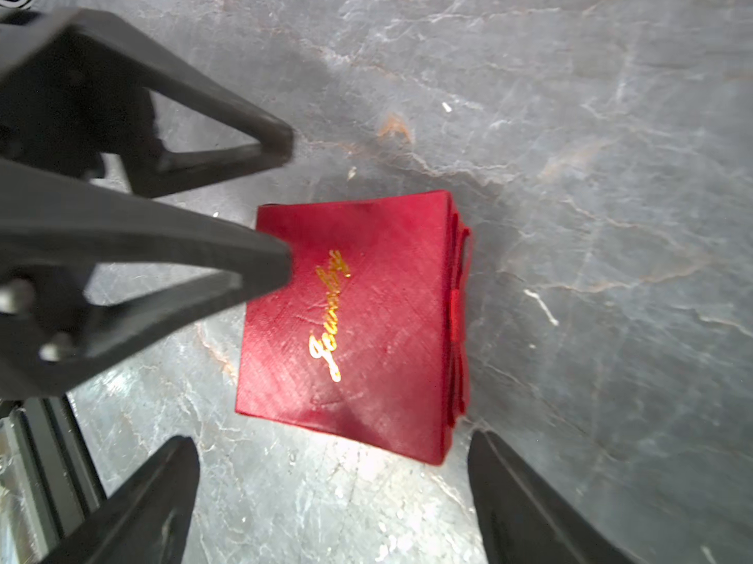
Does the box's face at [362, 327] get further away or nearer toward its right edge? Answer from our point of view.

Nearer

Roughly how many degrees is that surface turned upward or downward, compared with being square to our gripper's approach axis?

38 degrees up

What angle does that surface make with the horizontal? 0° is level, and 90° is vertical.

1 degree

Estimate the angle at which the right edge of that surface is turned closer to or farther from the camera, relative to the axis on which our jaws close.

24 degrees closer

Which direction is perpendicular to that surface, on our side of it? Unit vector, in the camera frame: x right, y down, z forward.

[-0.30, -0.12, -0.95]

